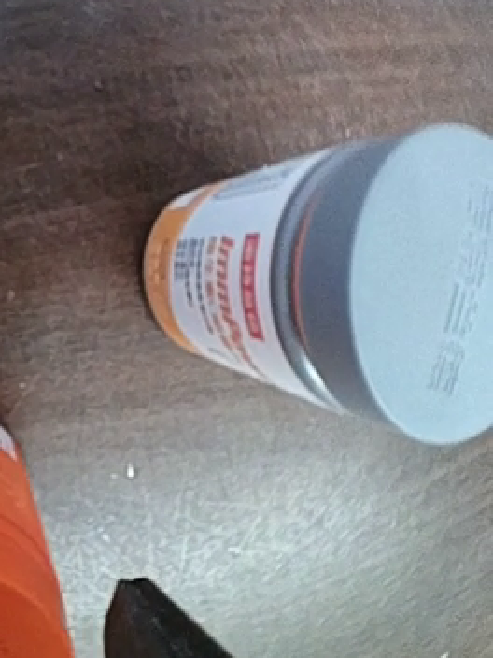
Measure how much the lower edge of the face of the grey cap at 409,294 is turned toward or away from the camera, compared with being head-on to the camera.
away by 5°
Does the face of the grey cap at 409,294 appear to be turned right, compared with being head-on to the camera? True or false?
true
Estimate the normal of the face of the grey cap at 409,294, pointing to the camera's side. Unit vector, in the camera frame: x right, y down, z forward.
[0.41, 0.13, -0.90]
